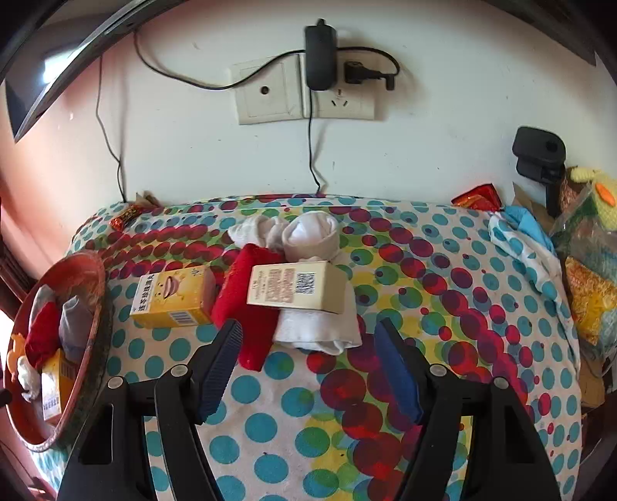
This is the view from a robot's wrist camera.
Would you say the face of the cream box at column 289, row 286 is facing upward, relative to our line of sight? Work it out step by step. Normal (right, down, forward): [-0.54, -0.32, -0.78]
Result: Yes
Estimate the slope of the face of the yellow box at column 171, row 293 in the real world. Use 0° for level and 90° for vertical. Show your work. Normal (right, down, forward): [-0.05, -0.68, -0.73]
Up: [-0.07, -0.70, -0.71]
Result: 2 degrees
